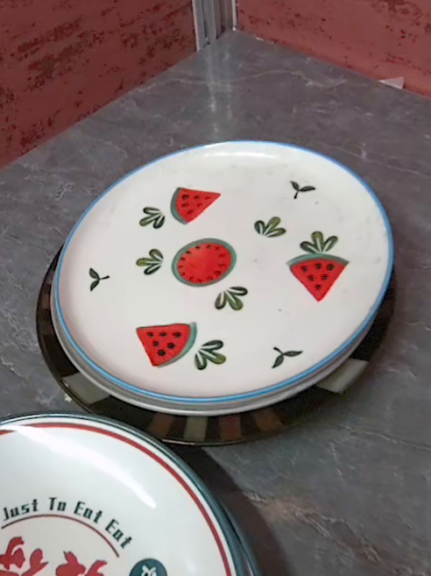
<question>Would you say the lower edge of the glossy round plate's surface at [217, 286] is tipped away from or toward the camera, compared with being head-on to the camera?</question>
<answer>toward</answer>
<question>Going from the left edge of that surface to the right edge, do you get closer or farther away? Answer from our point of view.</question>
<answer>closer</answer>
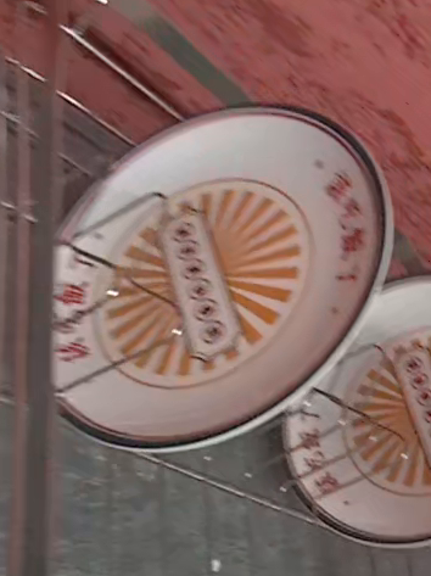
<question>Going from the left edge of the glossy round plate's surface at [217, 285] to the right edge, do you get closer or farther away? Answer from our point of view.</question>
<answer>closer</answer>
